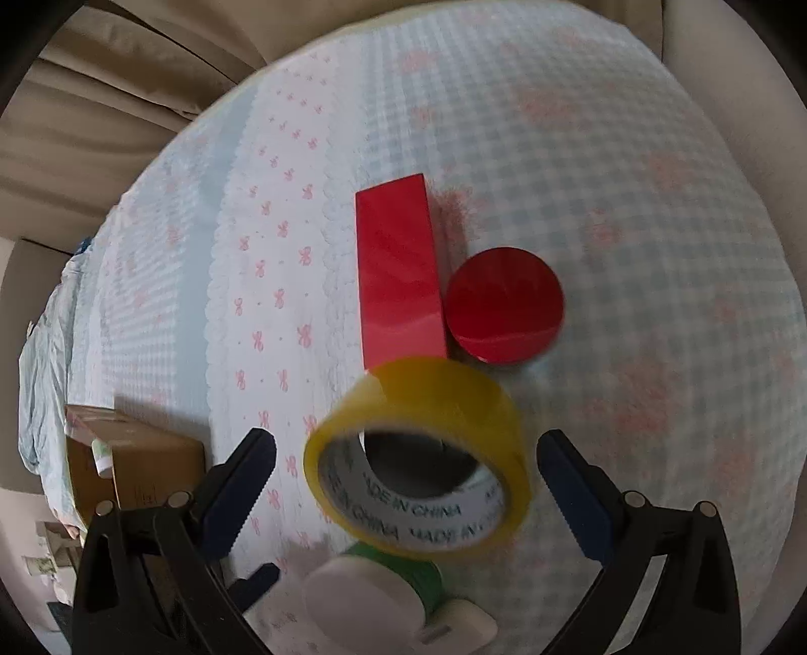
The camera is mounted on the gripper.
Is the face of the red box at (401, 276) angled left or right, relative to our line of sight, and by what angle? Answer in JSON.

{"direction": "left", "degrees": 25}

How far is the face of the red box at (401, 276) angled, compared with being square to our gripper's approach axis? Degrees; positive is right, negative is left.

-25

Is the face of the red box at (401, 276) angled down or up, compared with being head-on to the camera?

up

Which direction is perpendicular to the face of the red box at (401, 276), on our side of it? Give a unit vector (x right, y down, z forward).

(-0.40, -0.20, -0.90)

